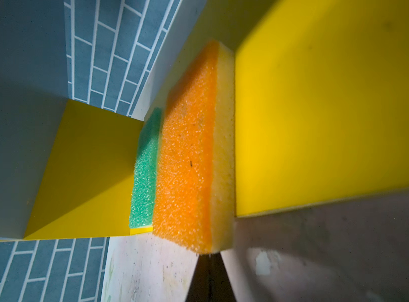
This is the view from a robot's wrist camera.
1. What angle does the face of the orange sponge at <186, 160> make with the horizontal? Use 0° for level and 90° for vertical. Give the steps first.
Normal (right, down, forward): [-0.83, -0.22, -0.51]
Up: [-0.83, -0.18, -0.53]
Result: 3 degrees
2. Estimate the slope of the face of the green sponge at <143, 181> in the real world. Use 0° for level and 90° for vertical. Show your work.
Normal (right, down, forward): [-0.82, -0.21, -0.53]
Up: [-0.83, -0.18, -0.53]
Result: 2 degrees
